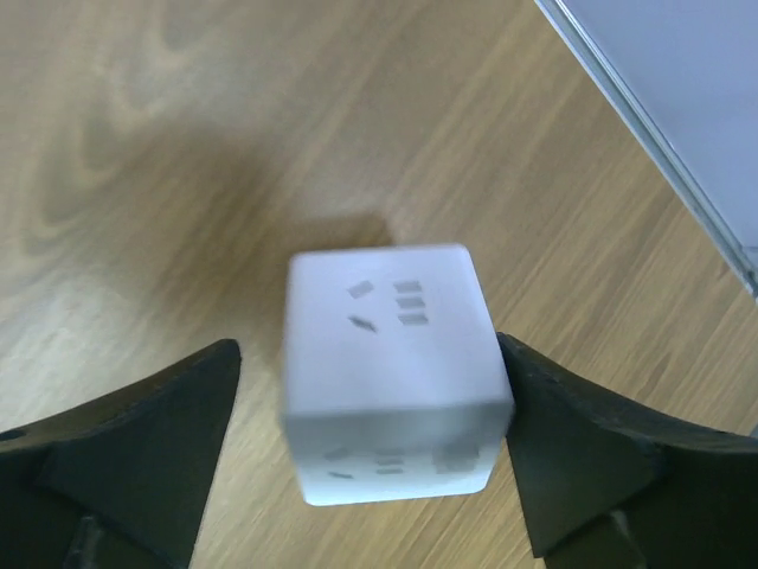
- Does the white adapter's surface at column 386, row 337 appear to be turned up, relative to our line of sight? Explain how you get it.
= Normal (right, down, forward): [0.01, -0.68, -0.73]
Result: yep
